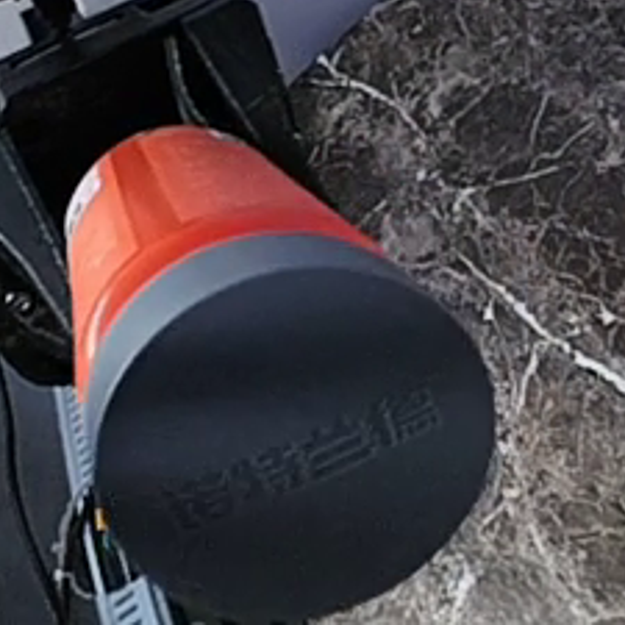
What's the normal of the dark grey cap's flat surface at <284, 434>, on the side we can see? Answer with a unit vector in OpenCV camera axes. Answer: [0.23, 0.34, -0.91]
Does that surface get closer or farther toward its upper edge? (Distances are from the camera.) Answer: Closer.
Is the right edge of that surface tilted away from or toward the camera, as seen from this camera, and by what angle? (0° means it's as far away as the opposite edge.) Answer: Away from the camera by 13 degrees.
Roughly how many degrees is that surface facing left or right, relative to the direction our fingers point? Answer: Right by 15 degrees.
